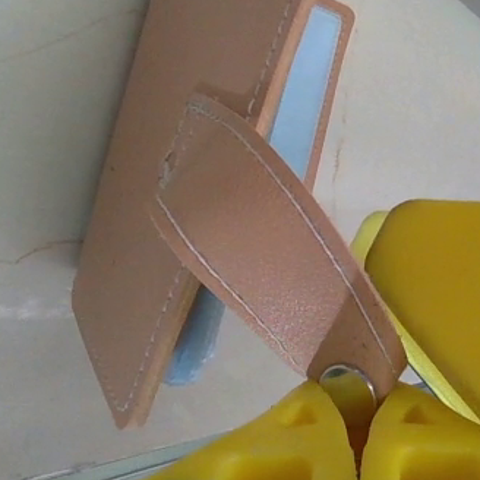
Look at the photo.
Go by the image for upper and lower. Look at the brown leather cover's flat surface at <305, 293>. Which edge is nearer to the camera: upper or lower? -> the upper edge
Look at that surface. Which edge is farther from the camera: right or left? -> the left edge
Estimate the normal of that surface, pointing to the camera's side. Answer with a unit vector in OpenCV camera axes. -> x=-0.26, y=0.08, z=-0.96
